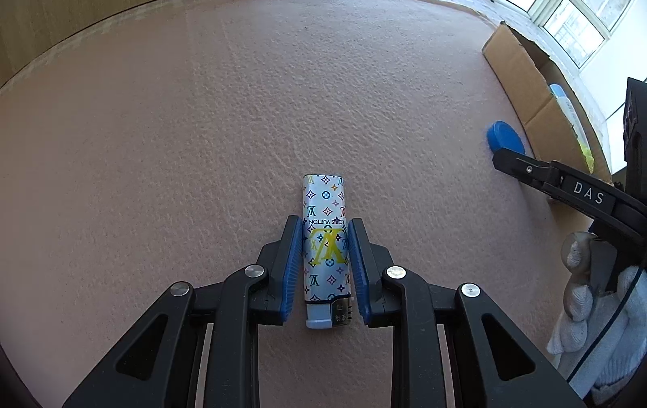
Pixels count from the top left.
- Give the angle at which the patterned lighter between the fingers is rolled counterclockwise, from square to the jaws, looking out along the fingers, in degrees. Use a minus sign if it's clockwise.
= 3
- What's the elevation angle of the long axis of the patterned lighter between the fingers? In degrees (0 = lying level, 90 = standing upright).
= 0°
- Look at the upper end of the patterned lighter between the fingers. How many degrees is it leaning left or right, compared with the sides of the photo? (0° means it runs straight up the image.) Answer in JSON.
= {"direction": "left", "degrees": 2}
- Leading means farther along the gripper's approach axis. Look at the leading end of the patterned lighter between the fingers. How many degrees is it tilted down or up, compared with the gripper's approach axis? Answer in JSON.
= {"direction": "up", "degrees": 46}
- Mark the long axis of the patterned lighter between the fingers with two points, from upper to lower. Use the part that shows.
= (321, 174) and (328, 328)
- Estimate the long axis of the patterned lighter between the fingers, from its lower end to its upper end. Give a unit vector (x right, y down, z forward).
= [-0.04, -0.95, 0.30]
